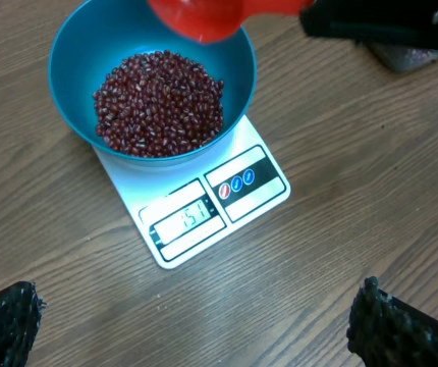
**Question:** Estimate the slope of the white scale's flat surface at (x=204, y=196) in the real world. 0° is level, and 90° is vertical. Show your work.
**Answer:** Normal (right, down, forward): [0.16, -0.20, -0.97]
Up: [0.11, -0.29, -0.95]
Result: 6°

